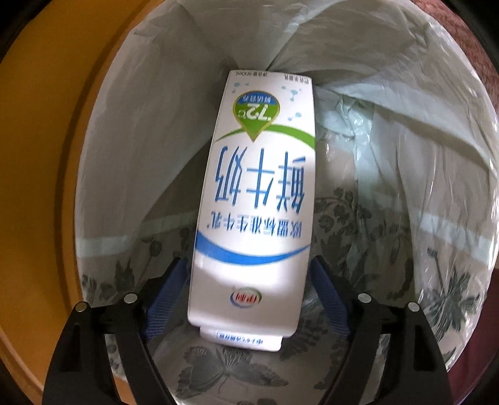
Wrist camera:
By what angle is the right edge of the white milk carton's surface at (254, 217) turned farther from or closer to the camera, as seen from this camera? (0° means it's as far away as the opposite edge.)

3 deg closer to the camera

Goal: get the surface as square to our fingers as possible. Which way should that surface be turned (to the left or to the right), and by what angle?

turn it 7 deg to the right

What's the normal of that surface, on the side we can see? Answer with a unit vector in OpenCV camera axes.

[-0.08, -0.15, -0.99]

